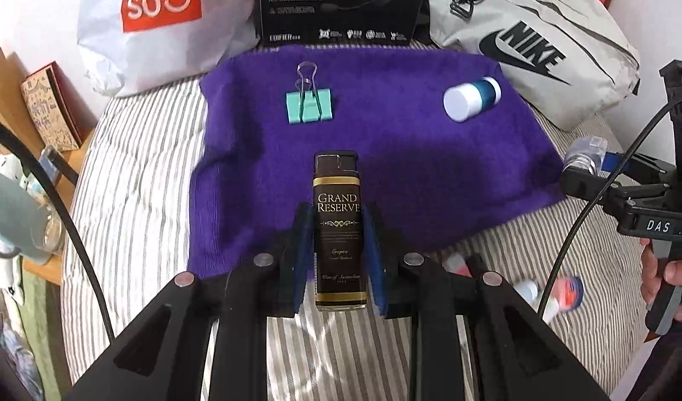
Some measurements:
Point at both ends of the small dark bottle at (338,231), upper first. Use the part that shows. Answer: (336,151) and (341,310)
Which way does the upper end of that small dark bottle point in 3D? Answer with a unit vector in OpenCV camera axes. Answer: [-0.04, -0.95, 0.30]
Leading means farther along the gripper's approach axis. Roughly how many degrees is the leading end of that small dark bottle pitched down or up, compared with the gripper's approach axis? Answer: Up by 45°
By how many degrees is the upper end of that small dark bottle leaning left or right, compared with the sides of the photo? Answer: Left by 2°
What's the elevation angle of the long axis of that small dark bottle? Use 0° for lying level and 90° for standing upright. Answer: 6°
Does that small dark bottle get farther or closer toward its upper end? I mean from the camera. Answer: Farther
